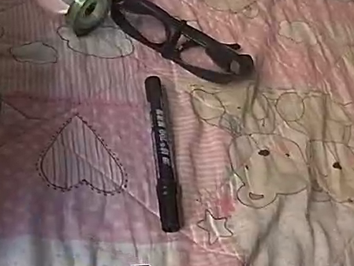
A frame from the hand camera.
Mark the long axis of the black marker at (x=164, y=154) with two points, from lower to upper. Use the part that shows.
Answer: (x=172, y=232) and (x=153, y=75)
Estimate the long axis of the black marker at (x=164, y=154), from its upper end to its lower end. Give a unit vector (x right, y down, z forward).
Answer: x=0.12, y=0.81, z=-0.58
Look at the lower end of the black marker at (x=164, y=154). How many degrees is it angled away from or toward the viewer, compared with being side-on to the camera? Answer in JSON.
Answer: {"direction": "toward", "degrees": 34}
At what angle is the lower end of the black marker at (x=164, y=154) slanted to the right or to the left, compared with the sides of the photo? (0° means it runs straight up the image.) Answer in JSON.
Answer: {"direction": "right", "degrees": 7}
